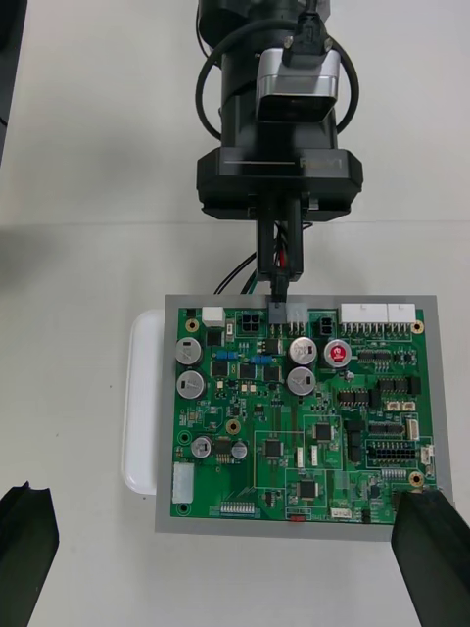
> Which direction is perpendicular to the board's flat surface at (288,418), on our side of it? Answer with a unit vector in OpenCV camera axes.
(-0.05, -0.18, -0.98)
